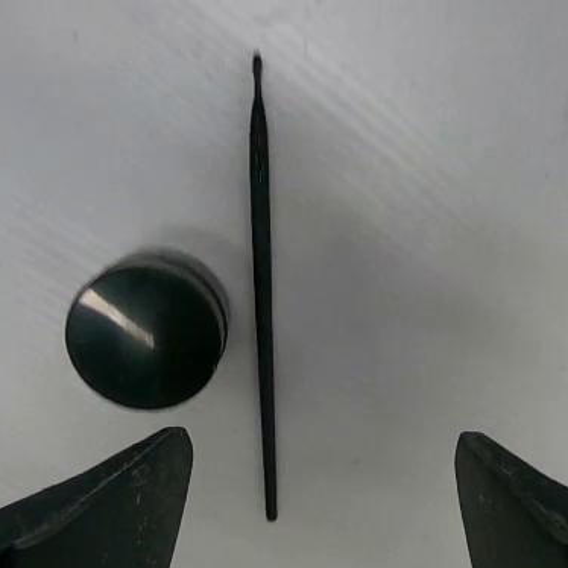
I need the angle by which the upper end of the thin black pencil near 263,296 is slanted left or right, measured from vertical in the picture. Left by 2°
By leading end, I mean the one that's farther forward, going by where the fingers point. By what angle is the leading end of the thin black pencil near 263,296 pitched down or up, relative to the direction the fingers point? Up by 59°
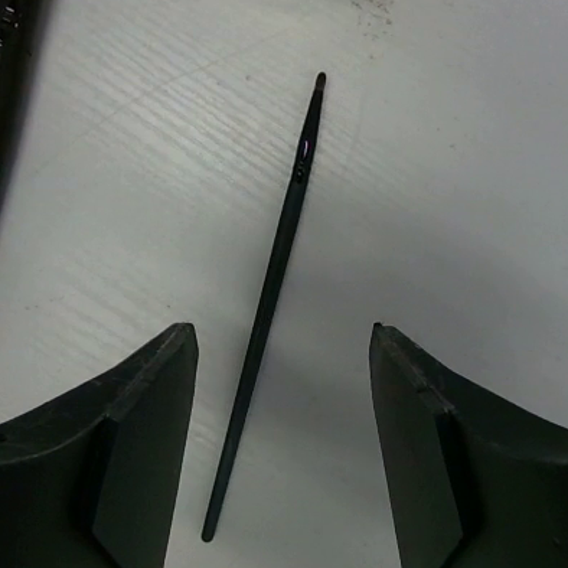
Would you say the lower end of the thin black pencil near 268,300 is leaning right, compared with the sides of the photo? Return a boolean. False
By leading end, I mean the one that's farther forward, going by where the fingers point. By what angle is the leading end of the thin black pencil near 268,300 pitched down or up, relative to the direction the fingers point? Up by 46°
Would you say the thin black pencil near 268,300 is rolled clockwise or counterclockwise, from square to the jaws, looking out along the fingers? Clockwise
